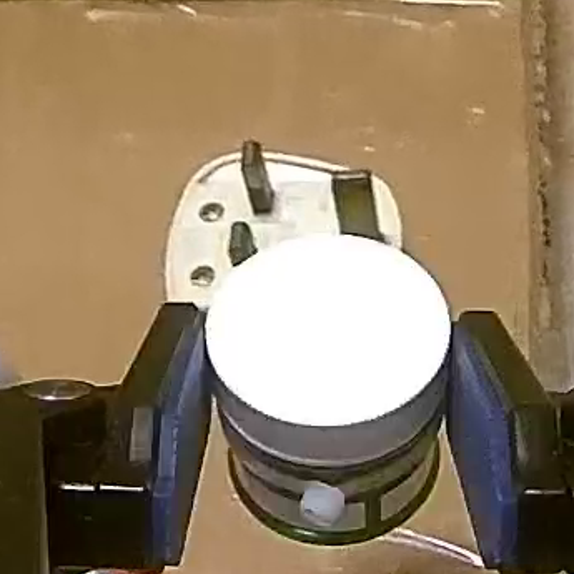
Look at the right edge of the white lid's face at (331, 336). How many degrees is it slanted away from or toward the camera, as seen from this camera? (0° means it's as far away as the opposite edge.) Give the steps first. Normal (right, down, forward): x=-0.07, y=-0.65, z=-0.76
Result: toward by 3°
